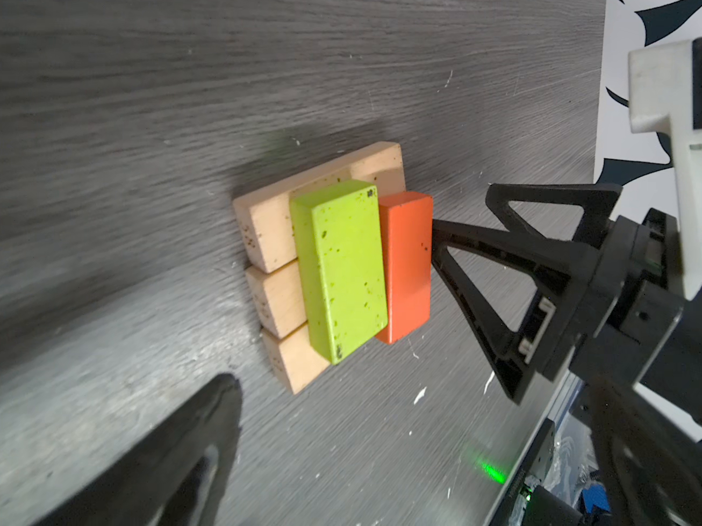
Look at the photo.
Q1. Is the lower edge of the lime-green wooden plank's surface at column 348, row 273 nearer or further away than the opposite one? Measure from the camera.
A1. Further away.

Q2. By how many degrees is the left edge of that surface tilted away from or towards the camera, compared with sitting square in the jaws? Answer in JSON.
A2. {"direction": "towards", "degrees": 46}

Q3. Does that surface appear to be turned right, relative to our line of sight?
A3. Yes.

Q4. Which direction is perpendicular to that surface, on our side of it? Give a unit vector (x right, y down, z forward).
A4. x=0.62, y=0.28, z=-0.74

